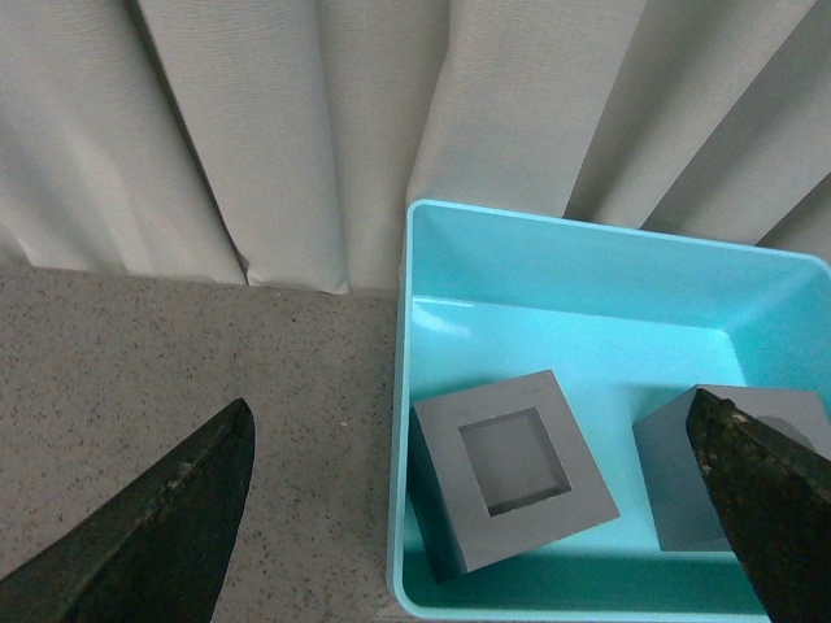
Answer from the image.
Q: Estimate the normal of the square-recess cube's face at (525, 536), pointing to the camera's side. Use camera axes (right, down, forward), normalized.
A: [0.18, -0.55, -0.81]
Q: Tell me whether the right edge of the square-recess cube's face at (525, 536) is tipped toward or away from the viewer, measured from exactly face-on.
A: Away from the viewer.
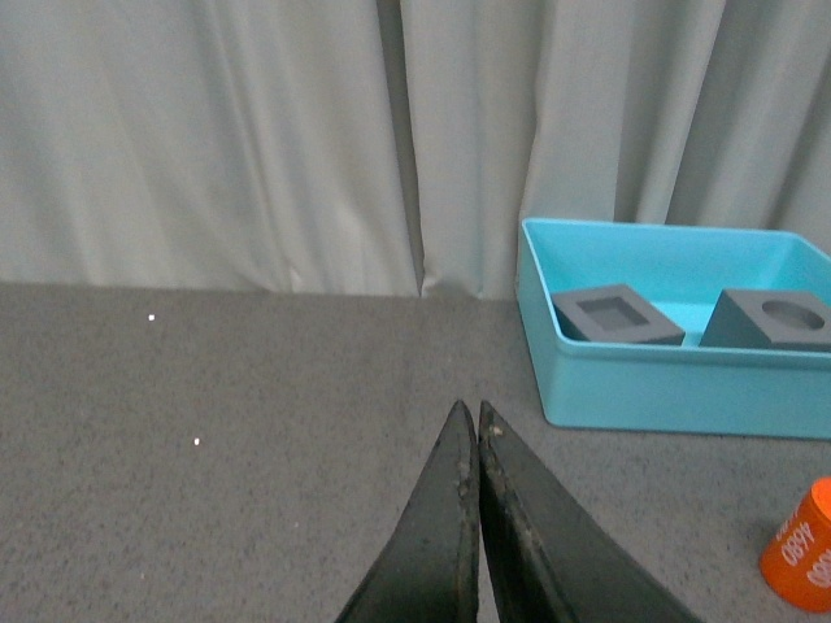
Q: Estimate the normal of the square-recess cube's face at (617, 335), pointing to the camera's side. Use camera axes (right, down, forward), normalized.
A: [0.02, -0.85, -0.53]
